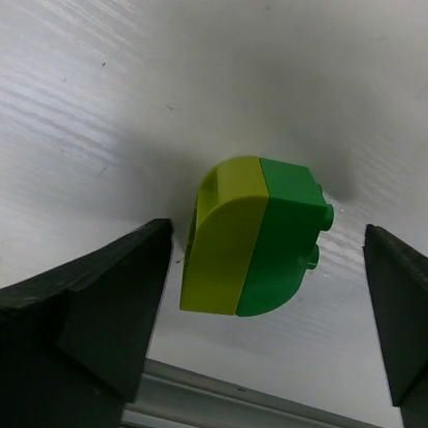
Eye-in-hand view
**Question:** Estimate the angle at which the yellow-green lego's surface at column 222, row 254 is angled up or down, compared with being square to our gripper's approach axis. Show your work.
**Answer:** Normal (right, down, forward): x=0.00, y=0.47, z=-0.88
Fingers: x=0.11, y=-0.81, z=0.57
Result: Up by 26 deg

